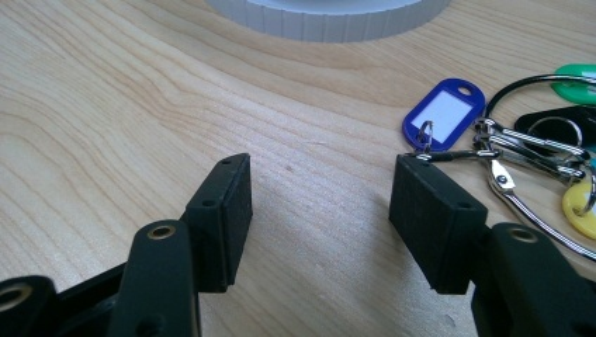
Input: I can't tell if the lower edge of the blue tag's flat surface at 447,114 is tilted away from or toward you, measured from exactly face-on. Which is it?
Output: Toward me
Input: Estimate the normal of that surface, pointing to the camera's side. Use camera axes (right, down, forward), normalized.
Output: (0.02, -0.52, -0.85)
